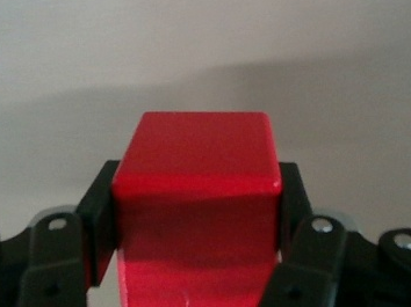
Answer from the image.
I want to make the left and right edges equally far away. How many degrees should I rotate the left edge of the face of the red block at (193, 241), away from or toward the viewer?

Turn it 6 degrees toward the viewer.

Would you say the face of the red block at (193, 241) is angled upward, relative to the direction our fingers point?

No.

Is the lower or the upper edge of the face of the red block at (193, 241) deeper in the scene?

The lower edge.

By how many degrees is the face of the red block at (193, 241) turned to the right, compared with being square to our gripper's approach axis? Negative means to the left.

-1

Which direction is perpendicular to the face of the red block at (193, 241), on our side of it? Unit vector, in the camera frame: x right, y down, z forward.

[-0.06, 0.53, -0.85]

